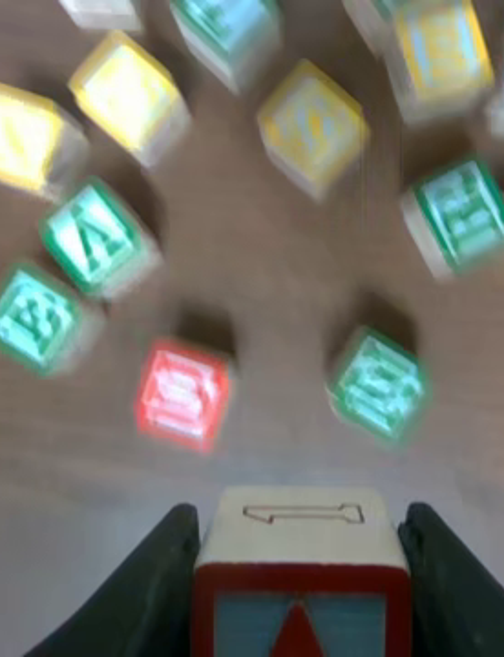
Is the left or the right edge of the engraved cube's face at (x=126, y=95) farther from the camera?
The left edge
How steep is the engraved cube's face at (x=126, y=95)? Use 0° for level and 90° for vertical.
0 deg
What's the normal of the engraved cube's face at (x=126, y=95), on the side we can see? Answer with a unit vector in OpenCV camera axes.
[-0.08, 0.02, -1.00]
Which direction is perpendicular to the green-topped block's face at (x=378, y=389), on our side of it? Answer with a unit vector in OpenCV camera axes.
[-0.09, -0.03, -1.00]
